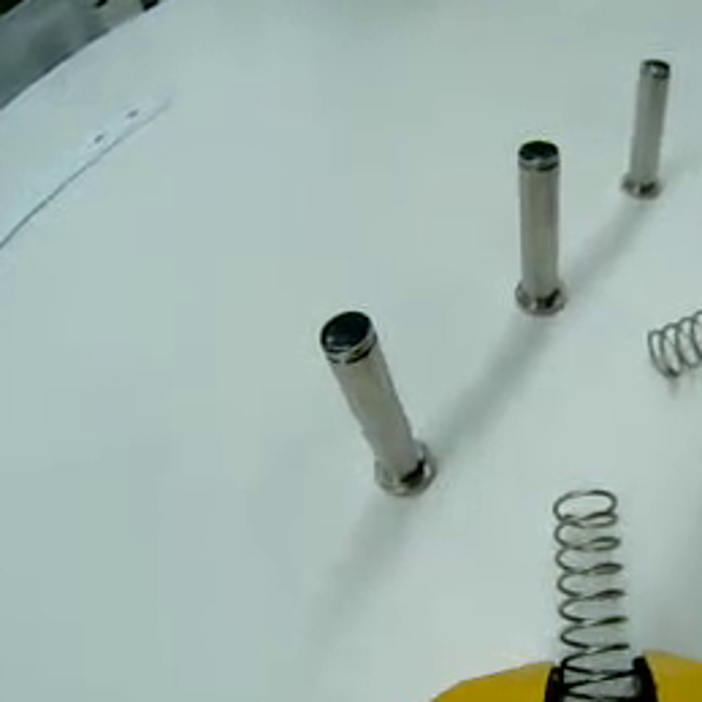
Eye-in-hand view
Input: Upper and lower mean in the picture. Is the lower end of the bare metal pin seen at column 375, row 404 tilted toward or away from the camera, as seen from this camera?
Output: away from the camera
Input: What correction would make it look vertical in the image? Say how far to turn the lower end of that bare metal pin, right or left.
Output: turn it 24 degrees left
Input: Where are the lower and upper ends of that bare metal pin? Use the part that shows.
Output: column 417, row 492 and column 337, row 315
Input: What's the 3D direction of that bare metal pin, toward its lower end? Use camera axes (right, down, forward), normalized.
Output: (0.28, 0.63, 0.73)
